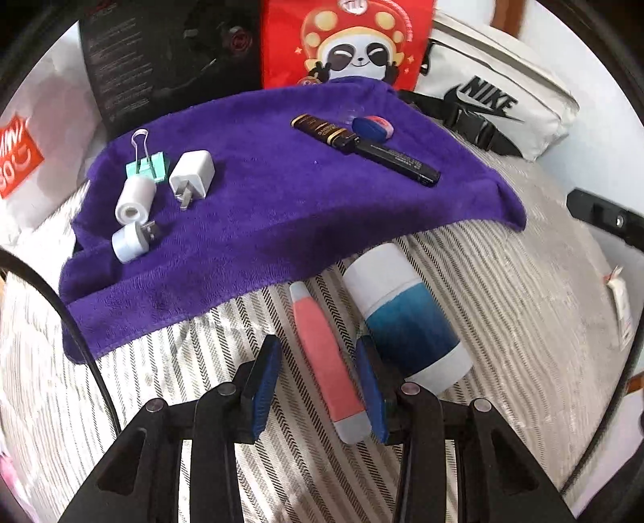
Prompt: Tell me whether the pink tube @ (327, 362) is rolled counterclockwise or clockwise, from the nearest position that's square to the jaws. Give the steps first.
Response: Ends: upper (294, 282); lower (360, 441)
Axis, lower to upper (right, down, forward): (-0.37, -0.78, 0.50)
Fingers: (-0.03, -0.19, 0.98)
Result: Counterclockwise

